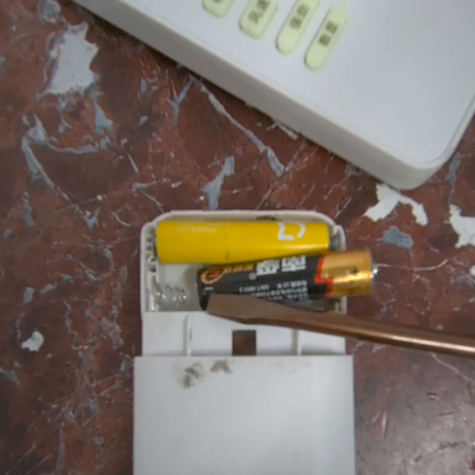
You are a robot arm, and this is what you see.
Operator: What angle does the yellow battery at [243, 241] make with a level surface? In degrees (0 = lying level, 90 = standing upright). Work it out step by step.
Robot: Ends: right [329, 236]; left [156, 245]
Axis, left to right (right, down, forward): [0.99, -0.05, -0.10]
Up: [-0.06, -0.27, -0.96]
Result: 3 degrees
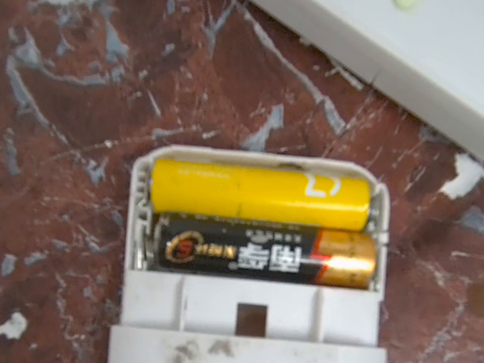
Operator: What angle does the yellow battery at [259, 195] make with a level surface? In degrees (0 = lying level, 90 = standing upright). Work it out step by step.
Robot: Ends: right [369, 208]; left [151, 183]
Axis, left to right (right, down, forward): [0.99, 0.11, 0.01]
Up: [0.07, -0.29, -0.95]
Result: 1 degree
